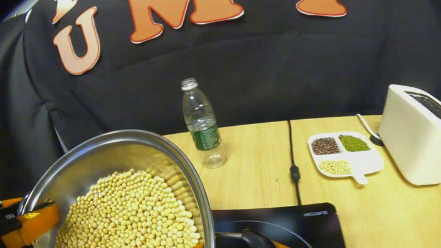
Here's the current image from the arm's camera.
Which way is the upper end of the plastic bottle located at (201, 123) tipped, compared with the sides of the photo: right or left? left
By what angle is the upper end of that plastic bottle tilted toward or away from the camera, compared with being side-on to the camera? toward by 19 degrees
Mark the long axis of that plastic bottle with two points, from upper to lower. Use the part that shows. (186, 78) and (217, 167)
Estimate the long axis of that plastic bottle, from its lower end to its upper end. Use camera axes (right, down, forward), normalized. (-0.25, -0.91, -0.34)
